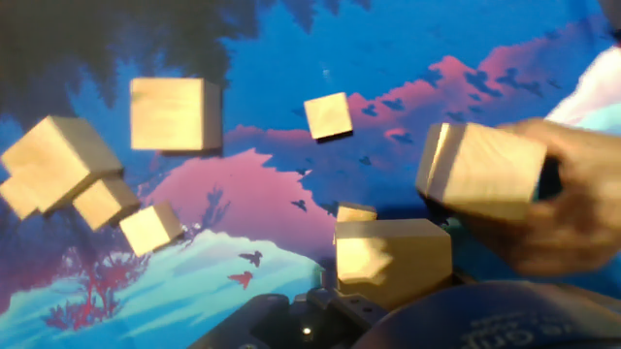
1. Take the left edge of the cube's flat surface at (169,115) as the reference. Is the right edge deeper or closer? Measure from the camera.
Closer
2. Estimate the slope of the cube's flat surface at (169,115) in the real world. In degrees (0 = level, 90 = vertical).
1°
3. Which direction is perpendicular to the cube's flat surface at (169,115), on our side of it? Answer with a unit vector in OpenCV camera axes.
[-0.07, 0.10, -0.99]
